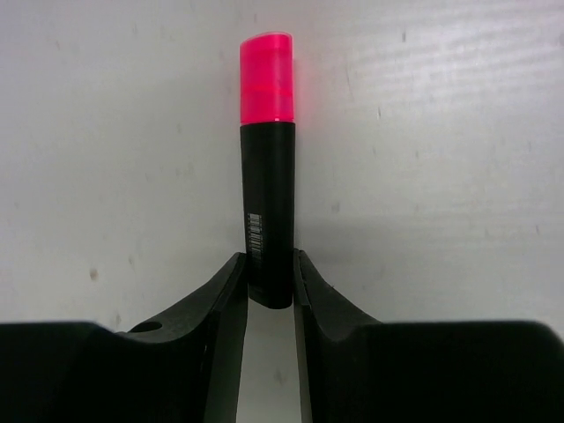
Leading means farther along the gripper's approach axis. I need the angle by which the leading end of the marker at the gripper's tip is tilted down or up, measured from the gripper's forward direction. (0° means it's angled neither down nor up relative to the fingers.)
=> Up by 48 degrees.
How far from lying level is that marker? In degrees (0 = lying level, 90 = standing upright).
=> 1 degree.
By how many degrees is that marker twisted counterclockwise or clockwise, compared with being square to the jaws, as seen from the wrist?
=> Counterclockwise by 1 degree.
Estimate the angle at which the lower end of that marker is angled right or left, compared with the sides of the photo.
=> Right by 2 degrees.
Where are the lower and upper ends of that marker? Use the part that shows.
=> (x=271, y=308) and (x=263, y=33)
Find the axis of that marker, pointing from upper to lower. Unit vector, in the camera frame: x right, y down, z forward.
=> [0.03, 0.99, 0.13]
